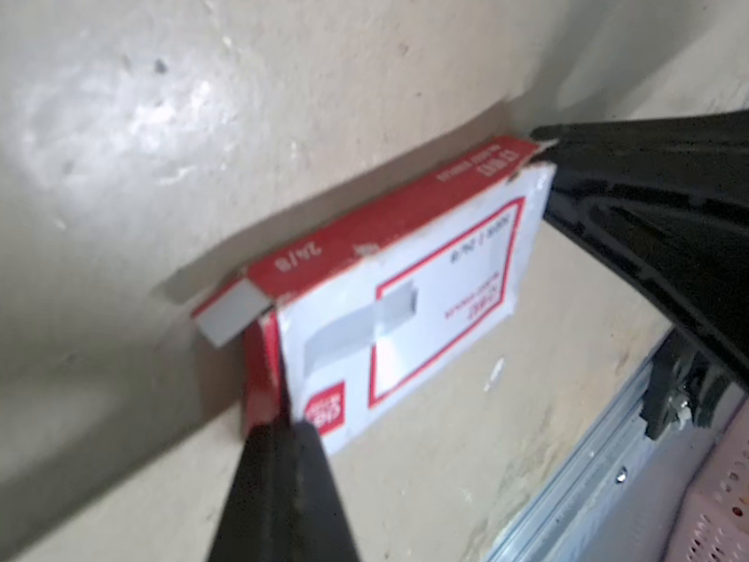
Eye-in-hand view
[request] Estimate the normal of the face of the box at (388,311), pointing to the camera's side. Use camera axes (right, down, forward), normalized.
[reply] [0.70, 0.47, -0.54]
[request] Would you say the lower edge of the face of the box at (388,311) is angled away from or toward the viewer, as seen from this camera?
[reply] Away.
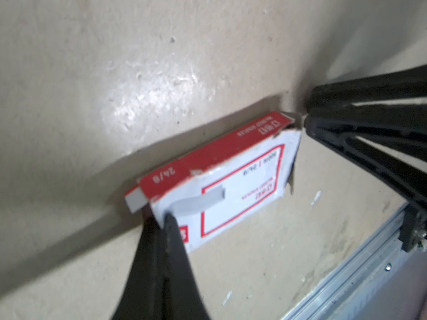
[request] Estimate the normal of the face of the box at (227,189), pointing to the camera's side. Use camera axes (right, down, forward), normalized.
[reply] [0.60, 0.53, -0.60]
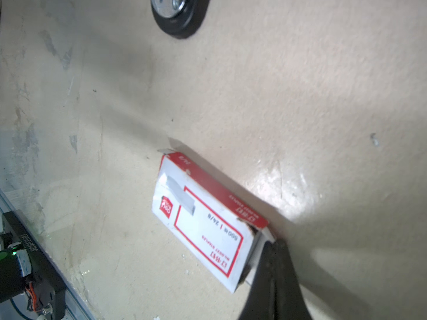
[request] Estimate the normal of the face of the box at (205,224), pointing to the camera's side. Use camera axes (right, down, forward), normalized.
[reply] [-0.67, 0.16, -0.73]
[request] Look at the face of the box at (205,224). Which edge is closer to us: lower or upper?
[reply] The upper edge.
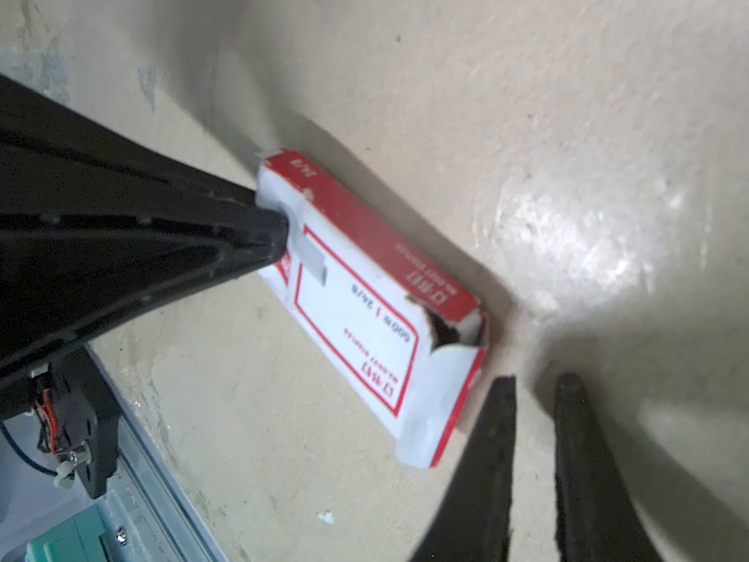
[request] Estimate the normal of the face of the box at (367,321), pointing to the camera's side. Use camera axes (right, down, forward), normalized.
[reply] [-0.77, 0.34, -0.54]
